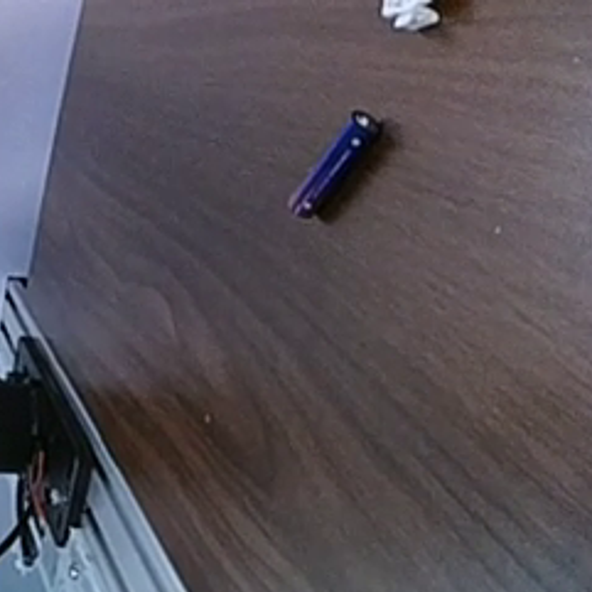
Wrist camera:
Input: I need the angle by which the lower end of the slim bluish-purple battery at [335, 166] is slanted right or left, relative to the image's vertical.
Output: 38° left
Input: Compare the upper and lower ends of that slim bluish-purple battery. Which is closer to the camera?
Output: Upper
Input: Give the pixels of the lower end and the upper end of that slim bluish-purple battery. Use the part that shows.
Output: [296, 215] and [374, 117]
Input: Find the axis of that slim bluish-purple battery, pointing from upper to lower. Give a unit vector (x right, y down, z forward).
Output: (-0.50, 0.59, 0.63)
